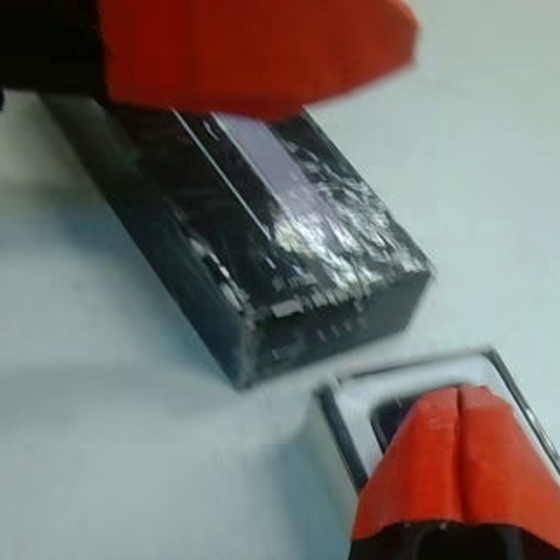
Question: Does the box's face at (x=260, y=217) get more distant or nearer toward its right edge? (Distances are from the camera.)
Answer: More distant

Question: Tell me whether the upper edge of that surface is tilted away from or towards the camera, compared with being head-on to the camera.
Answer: Away from the camera

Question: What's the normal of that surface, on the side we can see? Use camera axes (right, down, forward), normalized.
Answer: (0.15, -0.70, -0.70)

